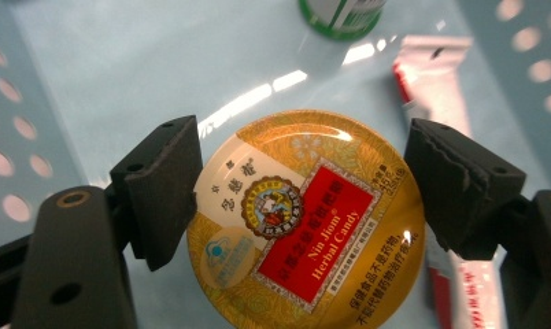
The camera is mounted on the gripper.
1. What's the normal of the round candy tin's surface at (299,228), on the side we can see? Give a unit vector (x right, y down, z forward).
[-0.03, -0.08, -1.00]
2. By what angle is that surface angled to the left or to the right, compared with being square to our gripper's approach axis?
1° left.
